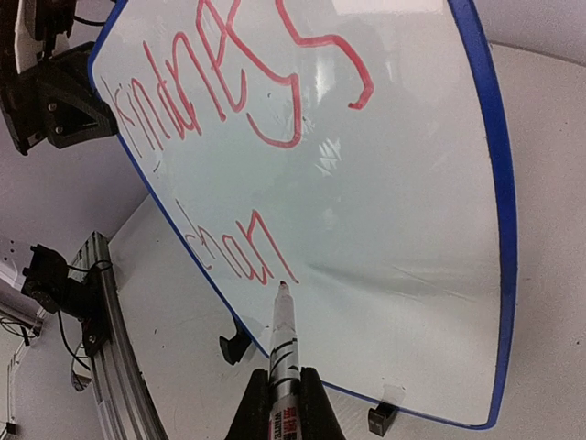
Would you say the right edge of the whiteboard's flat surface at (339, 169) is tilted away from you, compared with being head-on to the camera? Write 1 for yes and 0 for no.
0
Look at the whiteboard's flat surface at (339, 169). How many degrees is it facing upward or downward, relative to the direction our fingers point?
down by 18°
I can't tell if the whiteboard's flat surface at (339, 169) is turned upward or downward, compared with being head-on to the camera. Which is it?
down
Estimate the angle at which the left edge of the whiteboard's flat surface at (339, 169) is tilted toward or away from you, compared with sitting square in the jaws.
away by 34°
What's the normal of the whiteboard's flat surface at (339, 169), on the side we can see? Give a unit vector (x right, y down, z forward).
x=-0.55, y=0.58, z=-0.60
